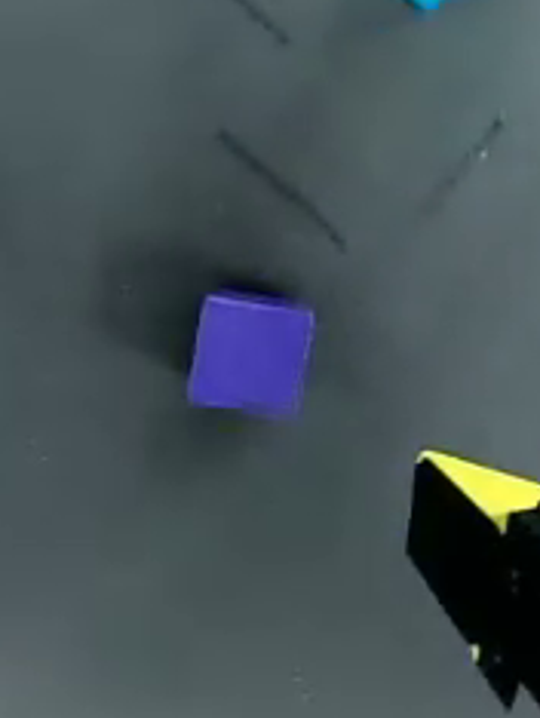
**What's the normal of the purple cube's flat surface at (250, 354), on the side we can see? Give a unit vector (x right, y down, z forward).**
x=0.04, y=0.19, z=-0.98

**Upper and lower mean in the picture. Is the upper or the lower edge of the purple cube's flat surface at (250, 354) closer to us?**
The upper edge.

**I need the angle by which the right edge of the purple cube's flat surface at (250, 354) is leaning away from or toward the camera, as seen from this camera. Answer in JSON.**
{"direction": "none", "degrees": 0}

